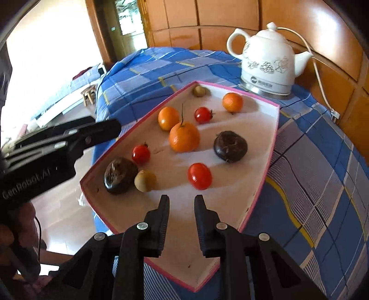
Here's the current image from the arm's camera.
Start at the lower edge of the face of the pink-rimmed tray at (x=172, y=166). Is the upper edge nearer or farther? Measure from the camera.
Farther

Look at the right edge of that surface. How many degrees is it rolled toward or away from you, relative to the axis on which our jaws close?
Toward by 7°

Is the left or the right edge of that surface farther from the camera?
Left

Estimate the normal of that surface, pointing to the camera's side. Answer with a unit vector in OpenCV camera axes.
[-0.10, -0.64, -0.76]

